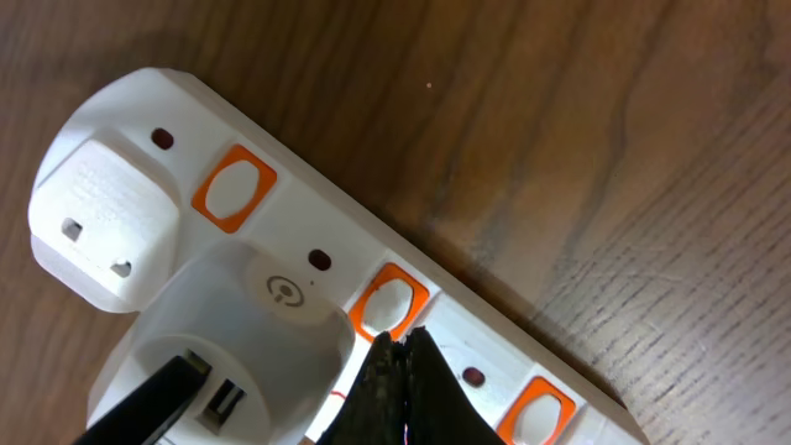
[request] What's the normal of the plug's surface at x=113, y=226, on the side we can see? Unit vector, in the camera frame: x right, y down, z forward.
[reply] x=-0.07, y=0.23, z=-0.97
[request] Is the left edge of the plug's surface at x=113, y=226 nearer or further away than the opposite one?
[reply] Further away
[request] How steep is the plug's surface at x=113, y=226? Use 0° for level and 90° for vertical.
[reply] 5°
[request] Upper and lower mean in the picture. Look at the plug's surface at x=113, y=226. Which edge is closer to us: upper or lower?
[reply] The upper edge
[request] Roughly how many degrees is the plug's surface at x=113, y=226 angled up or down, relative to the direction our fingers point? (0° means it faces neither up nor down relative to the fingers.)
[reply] 12° up
